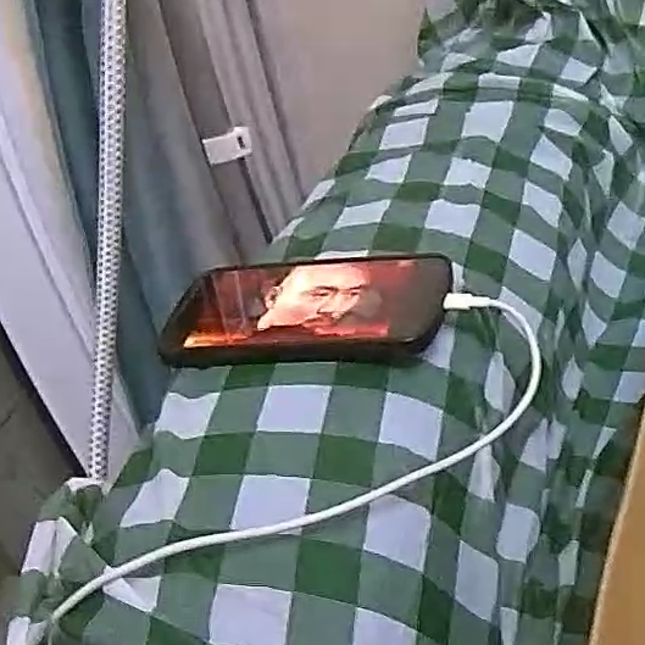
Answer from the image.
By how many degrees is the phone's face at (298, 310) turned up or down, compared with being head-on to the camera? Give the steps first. Normal (right, down, forward): (-0.23, -0.80, -0.55)
Result: Up by 56°
